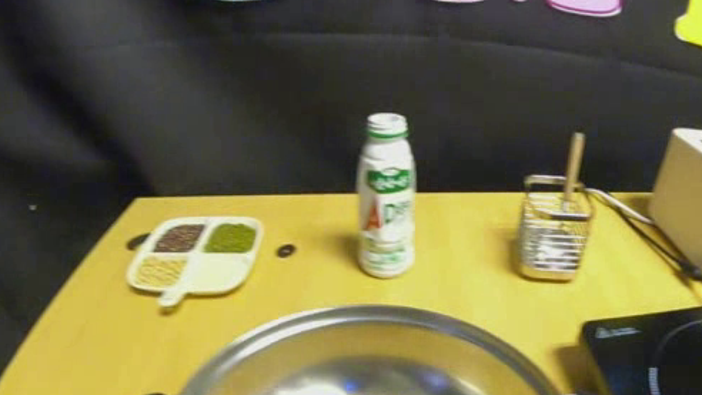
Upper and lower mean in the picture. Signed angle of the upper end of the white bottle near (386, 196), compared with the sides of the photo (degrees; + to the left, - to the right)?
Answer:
-1
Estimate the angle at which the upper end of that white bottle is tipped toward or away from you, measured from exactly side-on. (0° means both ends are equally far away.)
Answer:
Toward by 23°.
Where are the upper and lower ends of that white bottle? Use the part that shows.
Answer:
(387, 113) and (386, 278)
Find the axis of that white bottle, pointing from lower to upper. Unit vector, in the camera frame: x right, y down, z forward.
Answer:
x=-0.02, y=-0.93, z=-0.37
